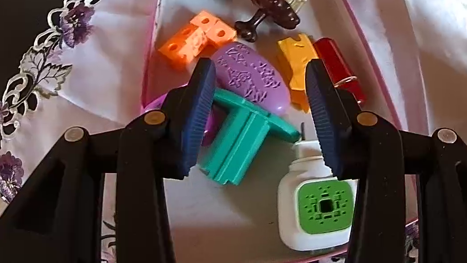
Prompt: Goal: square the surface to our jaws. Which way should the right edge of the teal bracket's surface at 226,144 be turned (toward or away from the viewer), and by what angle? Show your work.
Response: Normal (right, down, forward): [0.04, -0.17, -0.98]
Line between the fingertips: [1.00, 0.02, -0.07]
Result: Turn it toward the viewer by 6°

